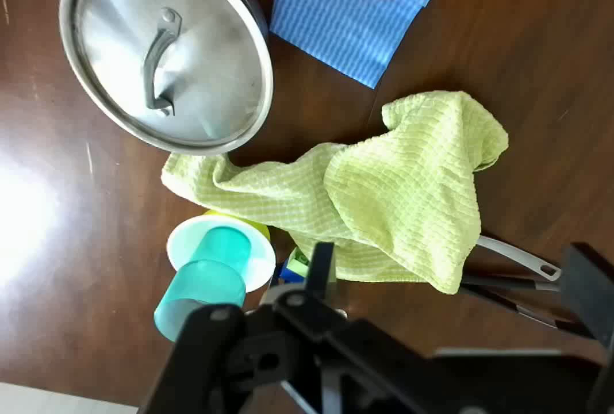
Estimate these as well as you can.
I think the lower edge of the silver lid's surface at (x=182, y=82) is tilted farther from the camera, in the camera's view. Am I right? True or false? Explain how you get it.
Normal (right, down, forward): (-0.18, 0.63, -0.75)
Result: true

